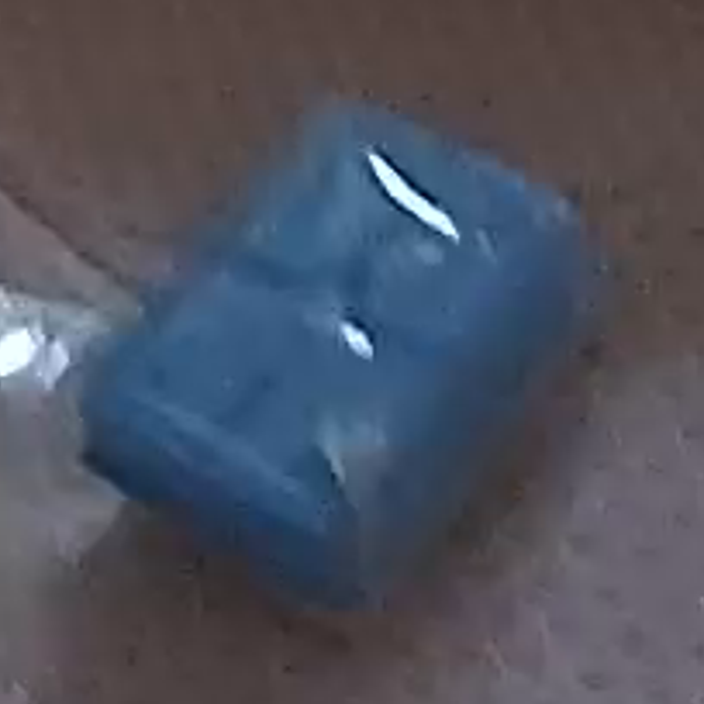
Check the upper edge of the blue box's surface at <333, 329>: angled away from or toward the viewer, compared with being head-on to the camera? away
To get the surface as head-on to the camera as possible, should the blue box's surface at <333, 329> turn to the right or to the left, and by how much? turn it 8° right
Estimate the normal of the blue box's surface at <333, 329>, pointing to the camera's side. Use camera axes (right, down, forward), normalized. (-0.11, -0.50, -0.86)
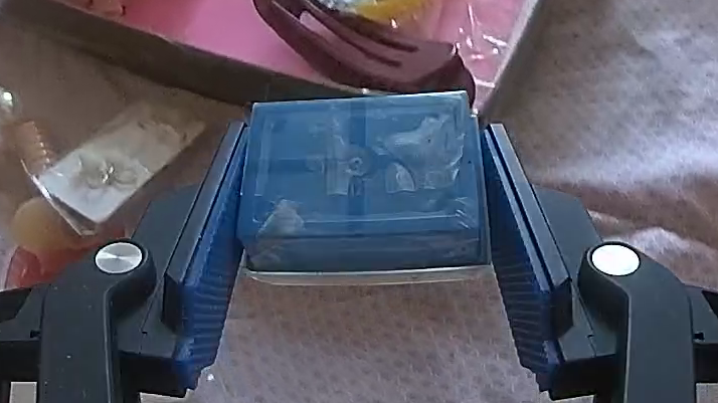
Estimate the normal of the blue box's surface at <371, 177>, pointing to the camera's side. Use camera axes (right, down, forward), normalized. (-0.06, -0.41, -0.91)
